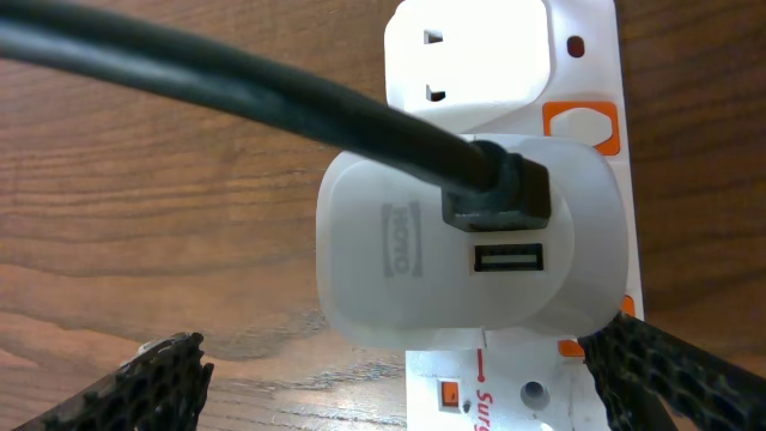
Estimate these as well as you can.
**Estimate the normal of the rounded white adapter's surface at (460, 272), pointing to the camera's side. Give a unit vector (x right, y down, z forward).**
(-0.26, -0.06, -0.96)

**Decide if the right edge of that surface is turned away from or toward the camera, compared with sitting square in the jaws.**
Toward

